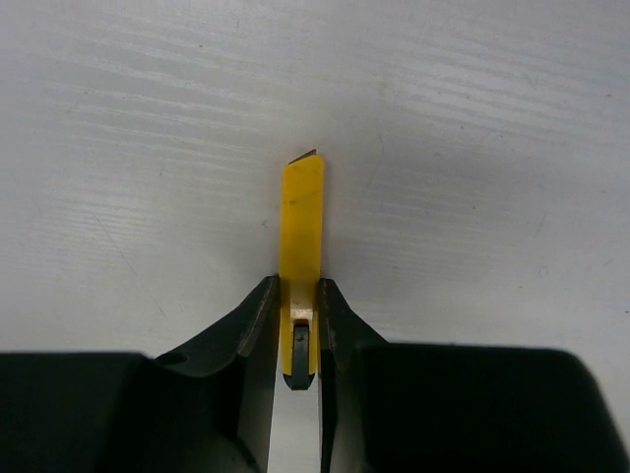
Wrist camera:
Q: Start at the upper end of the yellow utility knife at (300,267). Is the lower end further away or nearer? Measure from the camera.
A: Further away.
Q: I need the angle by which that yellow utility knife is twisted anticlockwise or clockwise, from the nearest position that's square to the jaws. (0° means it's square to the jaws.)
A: Clockwise by 3°.
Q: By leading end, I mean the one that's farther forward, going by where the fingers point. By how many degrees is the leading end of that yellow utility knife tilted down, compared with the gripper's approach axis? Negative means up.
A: -61
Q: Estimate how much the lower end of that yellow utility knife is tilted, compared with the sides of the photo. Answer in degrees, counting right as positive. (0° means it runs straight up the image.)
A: -2
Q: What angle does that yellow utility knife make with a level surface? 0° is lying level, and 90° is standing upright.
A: 4°.
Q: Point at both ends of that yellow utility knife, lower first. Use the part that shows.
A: (296,389) and (304,149)
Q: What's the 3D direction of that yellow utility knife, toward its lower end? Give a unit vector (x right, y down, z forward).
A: x=-0.04, y=0.94, z=0.35
